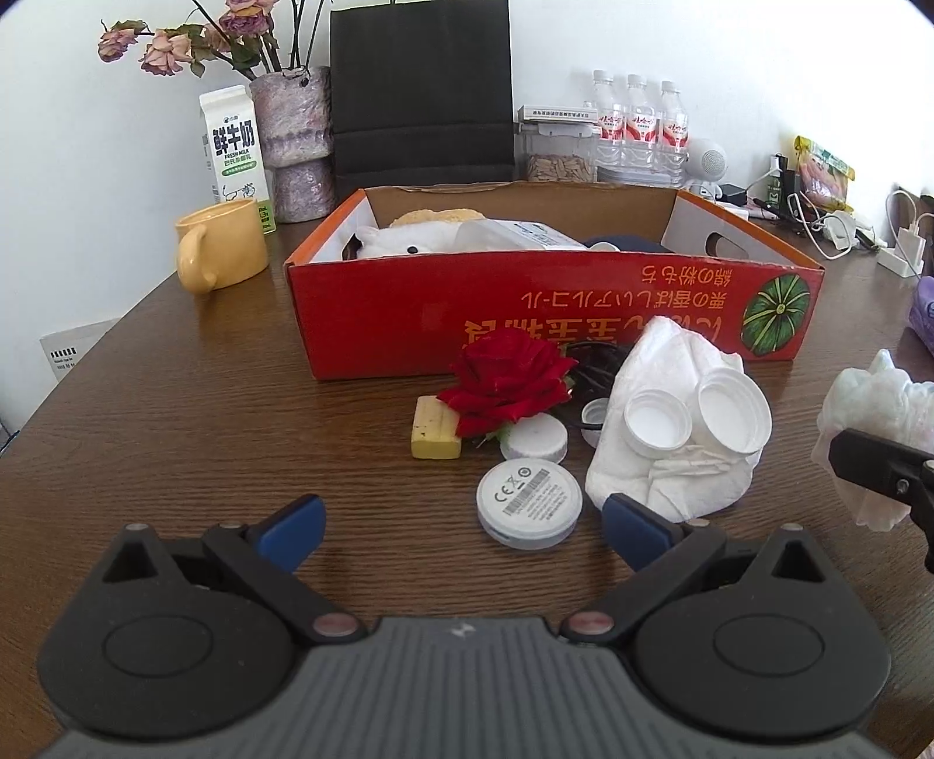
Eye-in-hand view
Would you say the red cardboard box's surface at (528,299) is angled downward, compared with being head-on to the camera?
Yes.
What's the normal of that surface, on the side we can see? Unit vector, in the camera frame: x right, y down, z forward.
(0.05, 0.61, -0.79)
